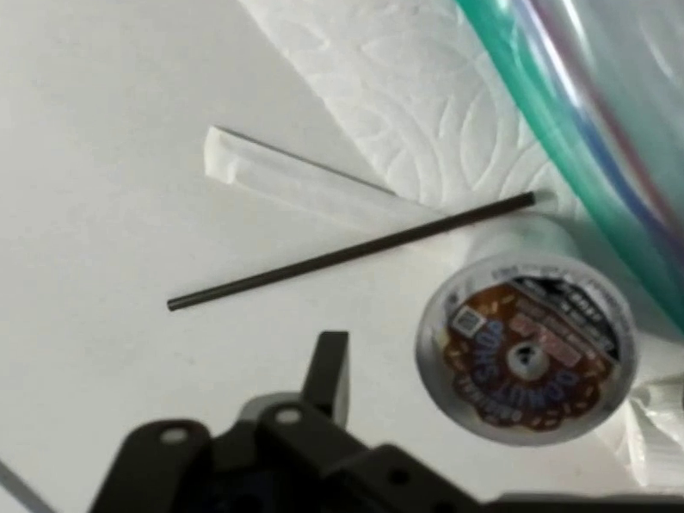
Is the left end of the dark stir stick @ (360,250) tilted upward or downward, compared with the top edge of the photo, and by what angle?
Downward by 17°

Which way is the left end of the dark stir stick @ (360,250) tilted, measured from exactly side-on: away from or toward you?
Away from me

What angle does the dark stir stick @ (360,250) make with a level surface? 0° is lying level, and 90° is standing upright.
1°

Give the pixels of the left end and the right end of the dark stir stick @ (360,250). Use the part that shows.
(167,307) and (549,193)

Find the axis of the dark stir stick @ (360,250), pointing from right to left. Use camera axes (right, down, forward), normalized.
[-0.89, 0.27, 0.37]

